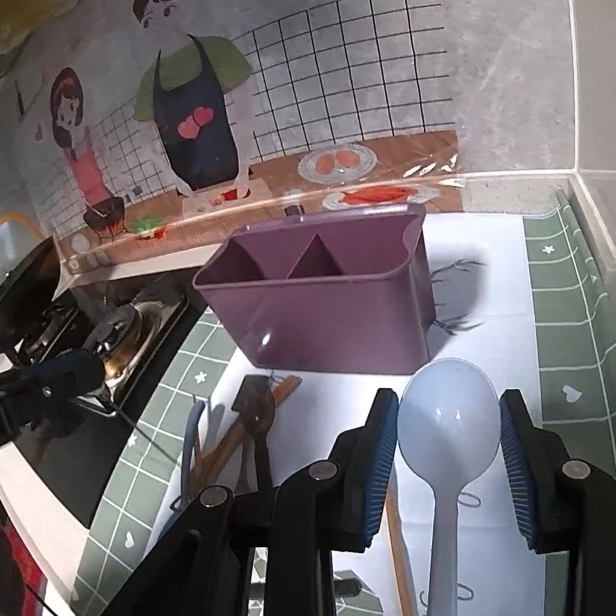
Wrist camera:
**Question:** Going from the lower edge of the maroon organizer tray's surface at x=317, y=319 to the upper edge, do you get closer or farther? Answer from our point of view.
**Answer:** closer

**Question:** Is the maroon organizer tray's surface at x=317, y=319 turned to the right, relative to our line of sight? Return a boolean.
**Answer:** false

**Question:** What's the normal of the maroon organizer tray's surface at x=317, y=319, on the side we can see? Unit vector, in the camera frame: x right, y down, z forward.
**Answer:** x=-0.36, y=0.70, z=-0.61

